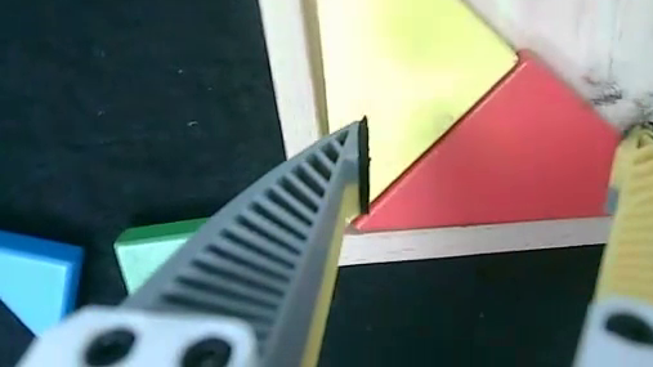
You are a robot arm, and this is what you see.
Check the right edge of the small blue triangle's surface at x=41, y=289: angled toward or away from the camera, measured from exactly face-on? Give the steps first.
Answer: Normal (right, down, forward): x=-0.11, y=0.53, z=-0.84
Result: toward
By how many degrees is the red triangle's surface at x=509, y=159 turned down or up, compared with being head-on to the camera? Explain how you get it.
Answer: Normal (right, down, forward): x=-0.08, y=0.59, z=-0.80
Result: down by 34 degrees
